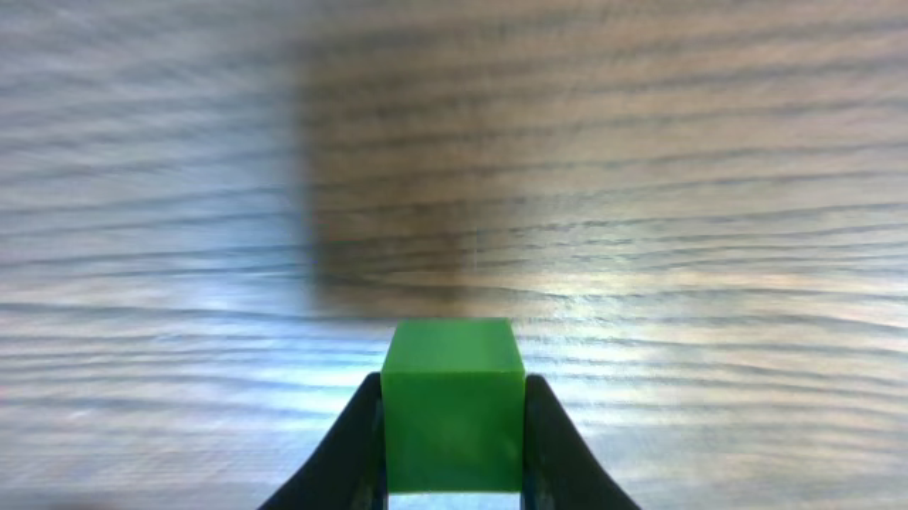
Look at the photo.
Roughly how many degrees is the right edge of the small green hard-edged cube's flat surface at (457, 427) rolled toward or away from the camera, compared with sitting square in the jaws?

away by 1 degree

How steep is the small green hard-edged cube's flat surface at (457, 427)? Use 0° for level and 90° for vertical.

9 degrees

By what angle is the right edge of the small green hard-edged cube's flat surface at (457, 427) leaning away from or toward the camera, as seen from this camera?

away by 1 degree

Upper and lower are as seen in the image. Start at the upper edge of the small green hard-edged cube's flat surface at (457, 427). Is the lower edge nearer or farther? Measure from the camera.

farther

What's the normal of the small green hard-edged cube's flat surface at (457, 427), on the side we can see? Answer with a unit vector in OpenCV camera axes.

[0.01, 0.10, -0.99]

